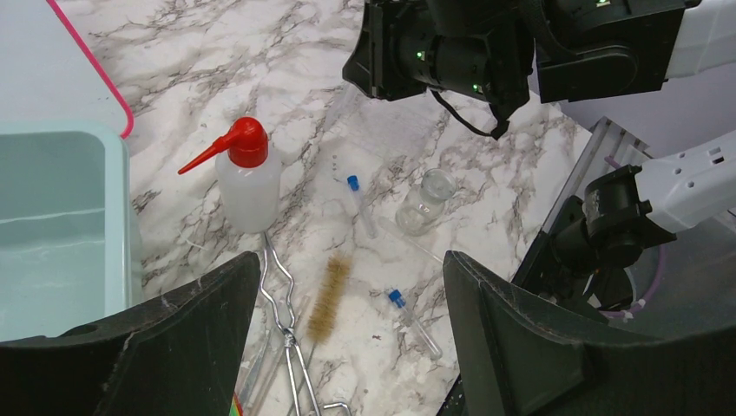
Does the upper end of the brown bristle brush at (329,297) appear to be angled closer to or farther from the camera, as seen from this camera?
farther
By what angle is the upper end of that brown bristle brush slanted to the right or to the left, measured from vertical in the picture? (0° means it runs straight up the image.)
18° right
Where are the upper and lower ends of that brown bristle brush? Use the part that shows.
(343,253) and (315,343)
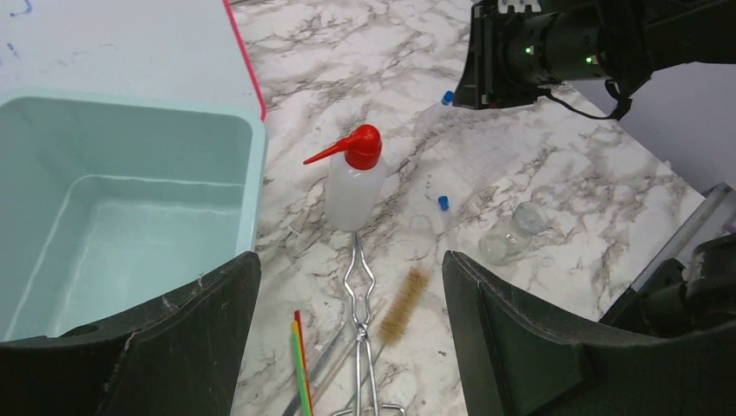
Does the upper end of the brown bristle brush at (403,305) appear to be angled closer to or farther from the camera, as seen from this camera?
farther
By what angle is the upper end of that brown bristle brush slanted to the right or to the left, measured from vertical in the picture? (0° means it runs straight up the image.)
26° right
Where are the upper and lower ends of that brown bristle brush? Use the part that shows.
(422,268) and (385,344)
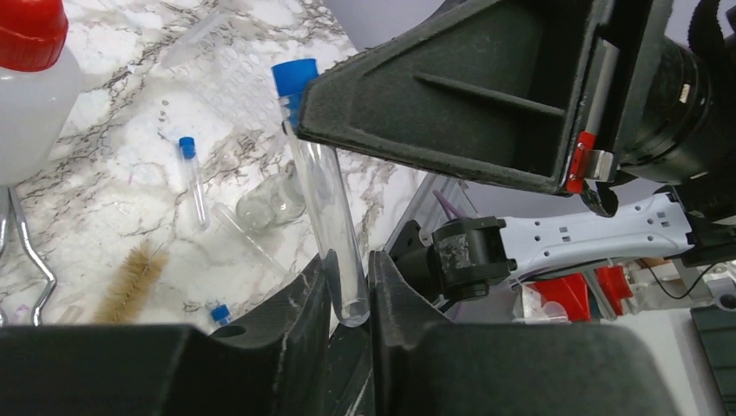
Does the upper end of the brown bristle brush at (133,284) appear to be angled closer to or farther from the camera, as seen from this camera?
farther
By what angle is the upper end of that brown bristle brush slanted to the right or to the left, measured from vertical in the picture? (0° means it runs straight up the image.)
30° right
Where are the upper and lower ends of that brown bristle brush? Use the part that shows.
(155,244) and (108,327)
